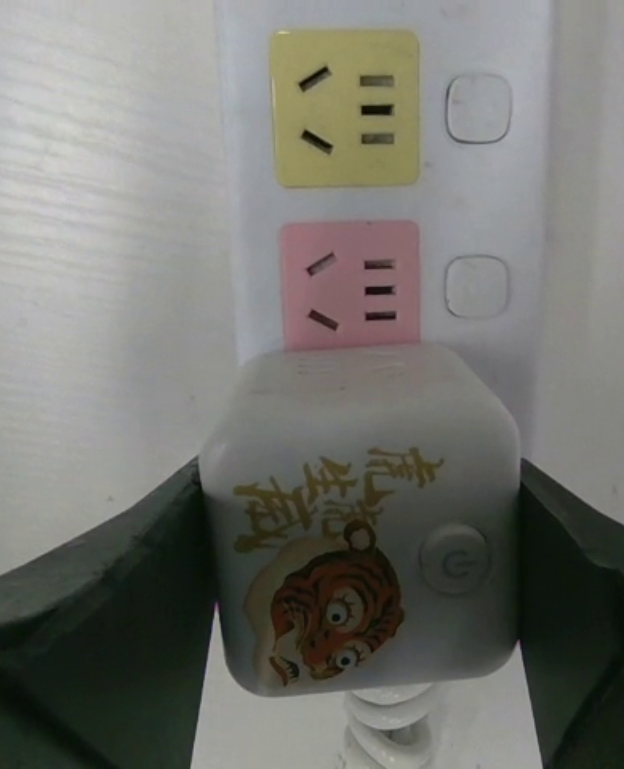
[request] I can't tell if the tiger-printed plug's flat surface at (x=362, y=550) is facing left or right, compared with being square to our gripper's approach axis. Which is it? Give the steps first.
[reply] Normal (right, down, forward): [0.02, 0.14, -0.99]
Fingers: [0.06, -0.76, 0.64]
Result: Right
